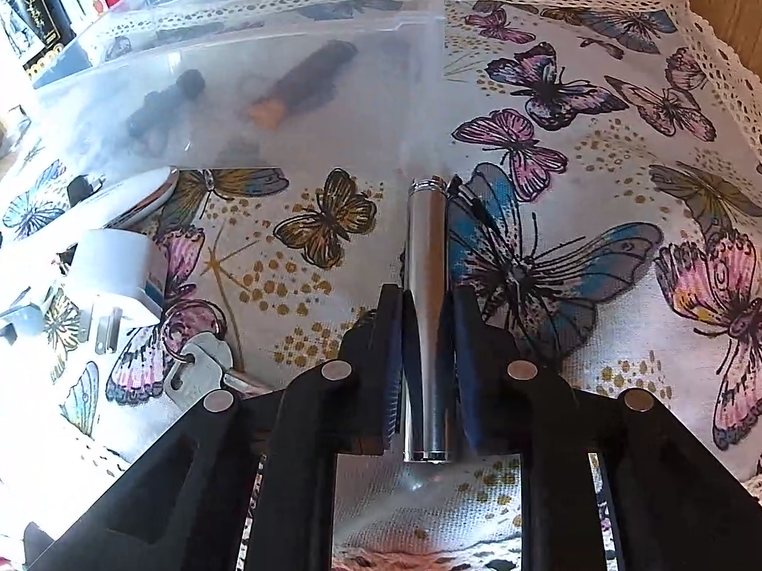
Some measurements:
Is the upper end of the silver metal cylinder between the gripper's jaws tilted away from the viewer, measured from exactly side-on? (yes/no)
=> Yes.
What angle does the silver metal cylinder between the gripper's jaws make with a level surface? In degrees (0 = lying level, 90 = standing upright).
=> 3 degrees.
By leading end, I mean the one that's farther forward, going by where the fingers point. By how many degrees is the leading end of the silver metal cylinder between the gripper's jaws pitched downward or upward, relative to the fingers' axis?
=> 35 degrees up.
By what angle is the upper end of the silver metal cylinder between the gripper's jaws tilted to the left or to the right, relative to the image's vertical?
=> 1 degree left.
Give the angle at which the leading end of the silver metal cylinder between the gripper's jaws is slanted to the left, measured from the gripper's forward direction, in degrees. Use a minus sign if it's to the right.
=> 1
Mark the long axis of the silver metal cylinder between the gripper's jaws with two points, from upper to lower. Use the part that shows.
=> column 425, row 177 and column 429, row 462
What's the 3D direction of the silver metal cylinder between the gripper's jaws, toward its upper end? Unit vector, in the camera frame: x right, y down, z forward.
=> [0.05, -0.88, 0.47]
